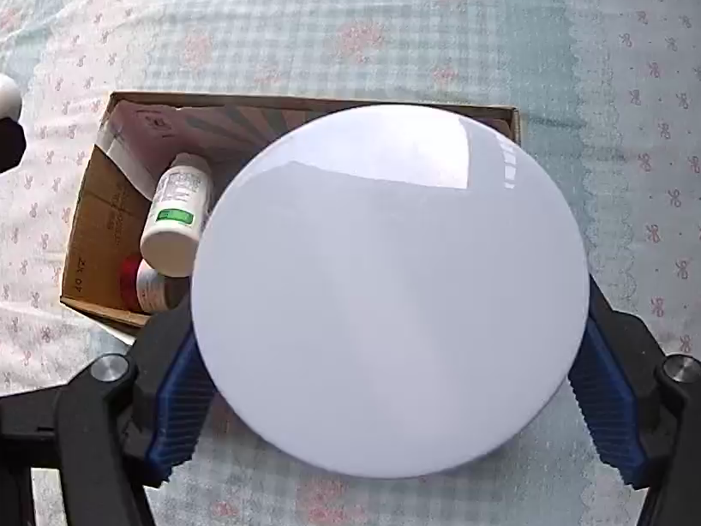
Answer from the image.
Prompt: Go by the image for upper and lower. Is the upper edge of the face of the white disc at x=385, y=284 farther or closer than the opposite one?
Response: Farther

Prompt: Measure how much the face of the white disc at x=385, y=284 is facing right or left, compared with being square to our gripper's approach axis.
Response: 5° left

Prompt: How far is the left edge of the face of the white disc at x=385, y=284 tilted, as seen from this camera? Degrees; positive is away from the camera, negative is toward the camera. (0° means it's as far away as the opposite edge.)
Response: 4

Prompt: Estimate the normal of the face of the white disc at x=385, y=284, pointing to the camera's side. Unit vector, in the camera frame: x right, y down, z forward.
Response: [-0.14, -0.24, -0.96]

